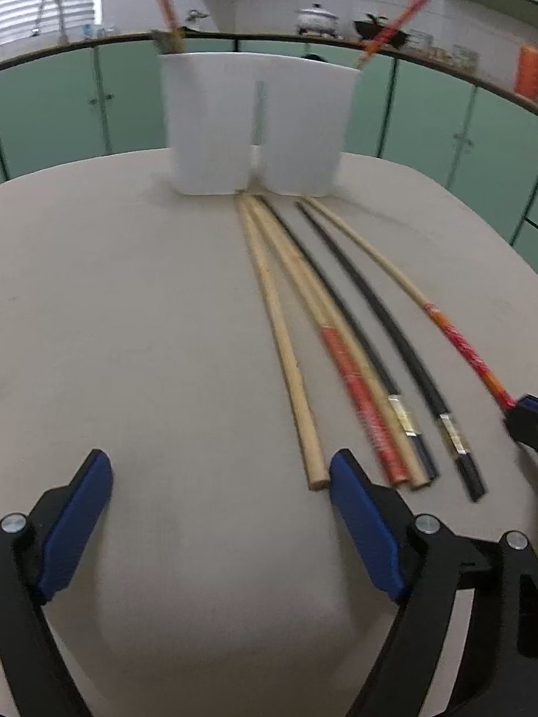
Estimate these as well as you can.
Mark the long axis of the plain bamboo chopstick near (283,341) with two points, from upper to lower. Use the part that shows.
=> (238,195) and (320,489)
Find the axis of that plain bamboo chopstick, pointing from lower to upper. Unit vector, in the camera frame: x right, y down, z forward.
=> [-0.17, -0.77, 0.62]
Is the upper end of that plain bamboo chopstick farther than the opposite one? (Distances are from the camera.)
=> yes
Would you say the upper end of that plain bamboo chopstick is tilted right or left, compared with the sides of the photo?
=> left
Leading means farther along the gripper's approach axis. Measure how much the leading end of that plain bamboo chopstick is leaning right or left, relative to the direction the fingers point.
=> left by 6°
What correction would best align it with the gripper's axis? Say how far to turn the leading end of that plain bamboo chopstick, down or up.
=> turn it down by 36°
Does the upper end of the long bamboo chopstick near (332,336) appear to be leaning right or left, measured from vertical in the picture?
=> left
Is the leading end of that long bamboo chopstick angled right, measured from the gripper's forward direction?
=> no
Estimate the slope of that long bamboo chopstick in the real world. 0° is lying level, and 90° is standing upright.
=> 1°
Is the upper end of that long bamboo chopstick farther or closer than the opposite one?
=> farther
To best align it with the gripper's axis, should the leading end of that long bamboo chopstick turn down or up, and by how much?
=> turn it down by 36°
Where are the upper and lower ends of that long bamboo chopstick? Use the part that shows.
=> (248,195) and (400,485)
